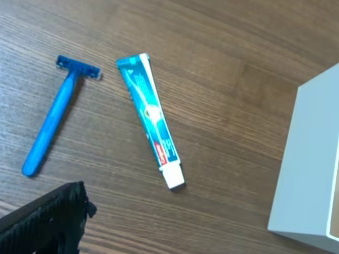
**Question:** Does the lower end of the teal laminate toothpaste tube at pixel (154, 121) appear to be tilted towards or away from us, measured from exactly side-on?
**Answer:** towards

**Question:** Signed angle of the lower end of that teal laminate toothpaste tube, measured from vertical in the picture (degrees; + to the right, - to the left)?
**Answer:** 20

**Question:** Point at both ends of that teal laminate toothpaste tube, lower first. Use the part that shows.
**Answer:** (178, 188) and (130, 56)

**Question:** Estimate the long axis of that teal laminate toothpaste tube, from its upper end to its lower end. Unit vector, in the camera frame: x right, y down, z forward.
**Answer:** (0.35, 0.91, -0.23)

